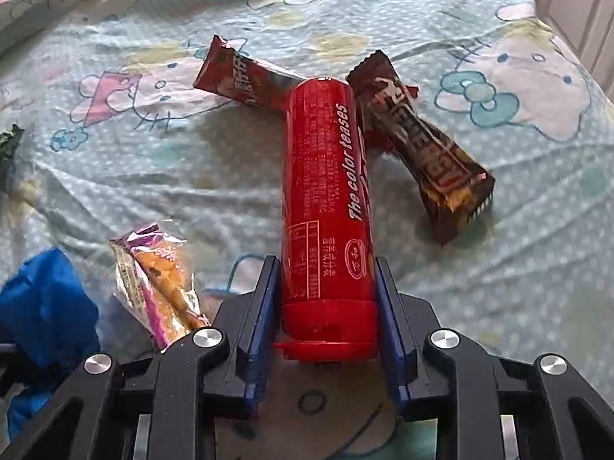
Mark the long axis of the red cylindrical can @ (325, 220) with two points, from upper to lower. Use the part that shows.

(319, 77) and (331, 361)

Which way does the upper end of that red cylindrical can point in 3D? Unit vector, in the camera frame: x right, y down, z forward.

x=-0.02, y=-0.93, z=0.37

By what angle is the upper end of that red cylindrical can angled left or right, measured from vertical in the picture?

2 deg left

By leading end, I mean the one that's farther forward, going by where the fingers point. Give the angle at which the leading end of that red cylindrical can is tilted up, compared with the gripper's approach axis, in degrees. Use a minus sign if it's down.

45

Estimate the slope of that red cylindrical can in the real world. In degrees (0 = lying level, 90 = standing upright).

5 deg

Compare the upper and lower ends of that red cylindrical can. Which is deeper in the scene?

the upper end

